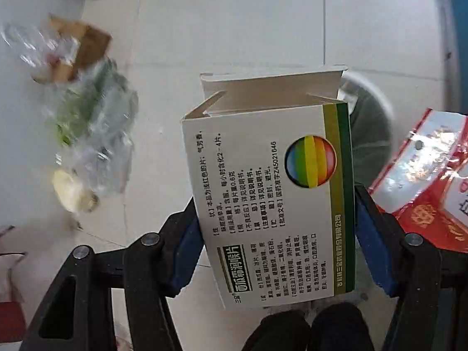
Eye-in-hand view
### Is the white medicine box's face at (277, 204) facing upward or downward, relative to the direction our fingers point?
up

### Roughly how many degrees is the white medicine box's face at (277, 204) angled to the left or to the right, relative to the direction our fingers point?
right by 7°

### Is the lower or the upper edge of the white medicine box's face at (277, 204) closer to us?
upper

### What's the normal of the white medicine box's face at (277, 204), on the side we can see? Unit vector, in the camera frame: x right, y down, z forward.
x=-0.05, y=0.24, z=-0.97

